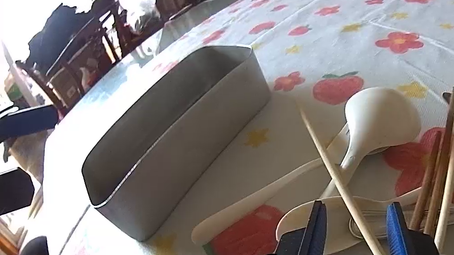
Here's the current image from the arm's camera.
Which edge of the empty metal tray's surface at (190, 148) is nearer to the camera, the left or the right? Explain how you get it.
Normal (right, down, forward): (0.59, 0.23, -0.77)
Result: Left
